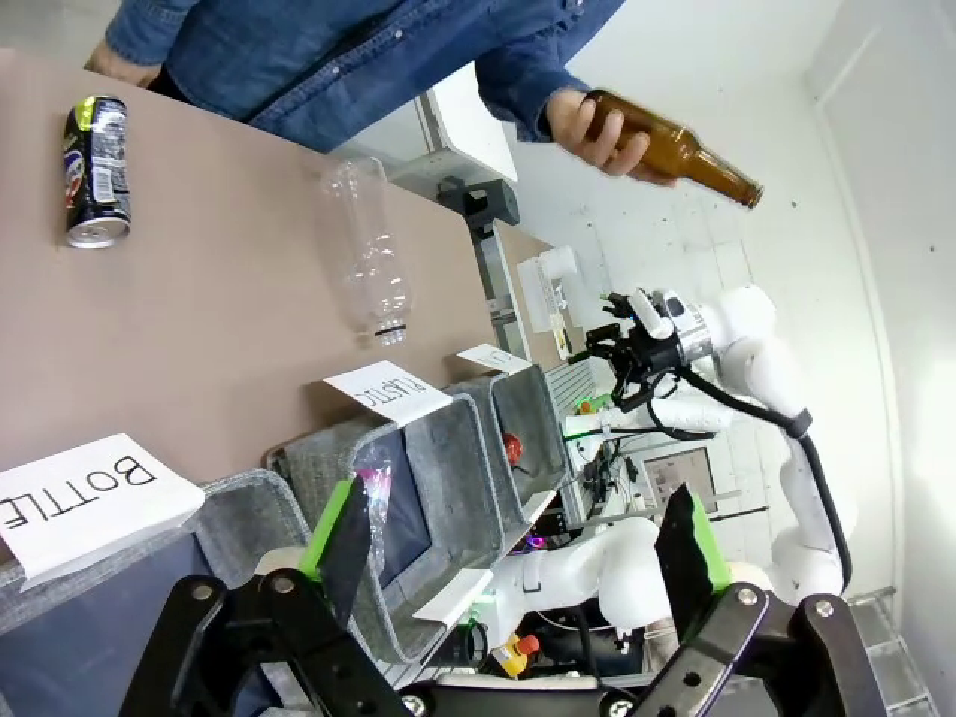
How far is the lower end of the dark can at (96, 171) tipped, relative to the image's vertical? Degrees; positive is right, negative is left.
2
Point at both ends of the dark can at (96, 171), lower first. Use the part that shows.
(101, 247) and (96, 95)
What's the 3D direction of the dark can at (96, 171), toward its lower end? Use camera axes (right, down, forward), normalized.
(0.23, 0.97, 0.03)
